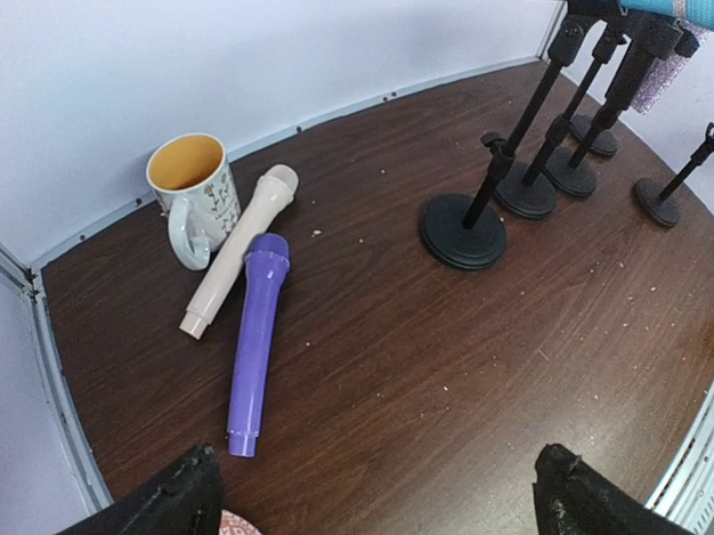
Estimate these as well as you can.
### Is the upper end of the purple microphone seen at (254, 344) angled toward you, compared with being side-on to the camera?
no

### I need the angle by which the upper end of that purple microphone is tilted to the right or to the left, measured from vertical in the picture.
to the right by 8 deg

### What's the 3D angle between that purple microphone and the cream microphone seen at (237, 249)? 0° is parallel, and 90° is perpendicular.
19 deg

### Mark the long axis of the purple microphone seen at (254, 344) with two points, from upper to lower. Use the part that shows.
(272, 233) and (241, 456)

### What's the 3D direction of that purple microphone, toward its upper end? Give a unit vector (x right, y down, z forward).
[0.06, -0.89, 0.44]

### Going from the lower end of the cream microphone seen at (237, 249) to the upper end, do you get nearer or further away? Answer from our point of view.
further away

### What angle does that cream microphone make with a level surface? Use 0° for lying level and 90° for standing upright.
4 deg

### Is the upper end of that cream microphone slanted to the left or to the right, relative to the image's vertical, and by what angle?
to the right by 31 deg

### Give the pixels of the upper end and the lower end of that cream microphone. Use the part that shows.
(290, 167) and (189, 334)

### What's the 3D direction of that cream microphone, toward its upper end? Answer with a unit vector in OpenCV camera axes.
[0.38, -0.82, 0.43]

